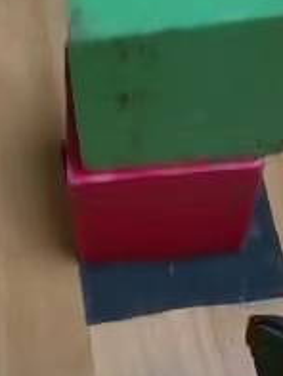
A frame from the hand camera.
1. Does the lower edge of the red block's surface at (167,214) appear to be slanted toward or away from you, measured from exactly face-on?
away
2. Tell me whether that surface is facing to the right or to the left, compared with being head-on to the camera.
right
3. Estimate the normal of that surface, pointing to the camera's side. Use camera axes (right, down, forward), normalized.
[0.09, 0.85, -0.52]
